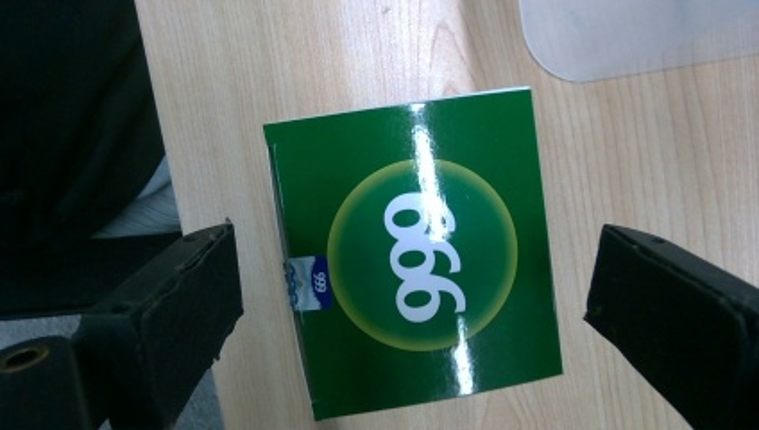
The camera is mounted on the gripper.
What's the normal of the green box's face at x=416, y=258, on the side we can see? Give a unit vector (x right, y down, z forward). [0.05, 0.07, -1.00]
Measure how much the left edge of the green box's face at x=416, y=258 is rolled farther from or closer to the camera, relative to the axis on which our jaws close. closer to the camera by 3 deg
